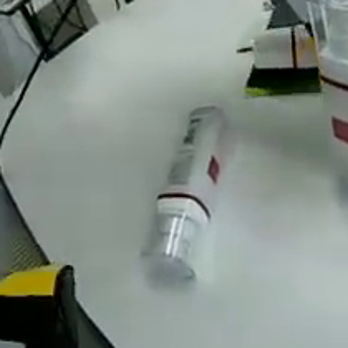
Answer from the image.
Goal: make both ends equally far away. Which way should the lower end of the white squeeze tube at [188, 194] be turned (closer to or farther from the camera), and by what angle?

Turn it farther from the camera by 30°

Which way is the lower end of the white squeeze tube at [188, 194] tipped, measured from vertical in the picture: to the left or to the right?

Left

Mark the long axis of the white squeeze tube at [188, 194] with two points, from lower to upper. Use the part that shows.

[165, 281] and [215, 108]

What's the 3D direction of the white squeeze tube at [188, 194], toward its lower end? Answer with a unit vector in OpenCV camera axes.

[-0.28, 0.81, -0.51]

